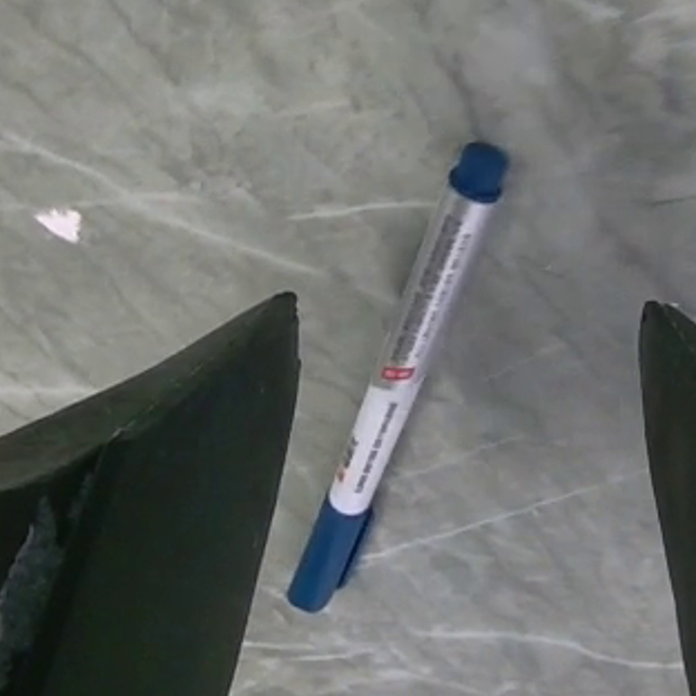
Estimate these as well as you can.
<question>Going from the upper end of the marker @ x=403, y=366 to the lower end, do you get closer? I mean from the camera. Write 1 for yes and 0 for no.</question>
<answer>0</answer>
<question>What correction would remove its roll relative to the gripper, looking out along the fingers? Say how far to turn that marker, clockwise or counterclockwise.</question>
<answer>Turn it counterclockwise by 21°</answer>
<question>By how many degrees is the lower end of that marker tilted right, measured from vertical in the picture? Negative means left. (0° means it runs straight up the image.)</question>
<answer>-22</answer>
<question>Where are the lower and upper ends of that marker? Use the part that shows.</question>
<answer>x=306, y=611 and x=490, y=145</answer>
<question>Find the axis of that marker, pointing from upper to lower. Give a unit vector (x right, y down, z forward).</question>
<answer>x=-0.24, y=0.72, z=0.65</answer>
